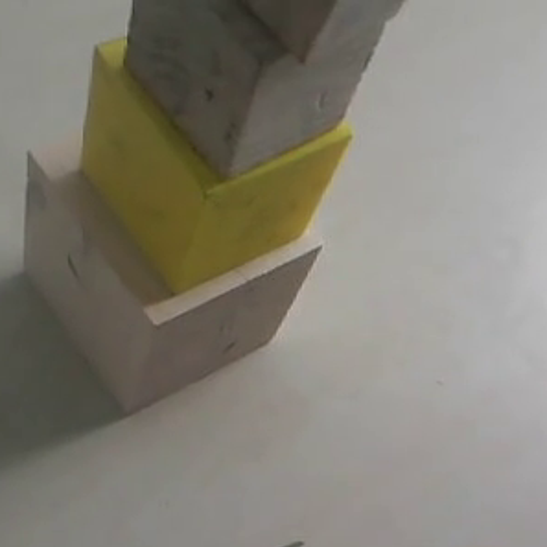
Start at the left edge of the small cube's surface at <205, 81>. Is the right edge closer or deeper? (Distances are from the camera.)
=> Closer.
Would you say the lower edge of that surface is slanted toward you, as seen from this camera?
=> No.
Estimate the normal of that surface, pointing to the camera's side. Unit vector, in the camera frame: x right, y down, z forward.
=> x=-0.71, y=0.45, z=-0.54
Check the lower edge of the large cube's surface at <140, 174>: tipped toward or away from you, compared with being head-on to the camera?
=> Away.
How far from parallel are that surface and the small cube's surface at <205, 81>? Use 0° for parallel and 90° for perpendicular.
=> 4°.
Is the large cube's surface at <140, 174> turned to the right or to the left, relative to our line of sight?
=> Left.
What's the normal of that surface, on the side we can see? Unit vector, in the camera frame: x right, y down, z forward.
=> x=-0.76, y=0.40, z=-0.52
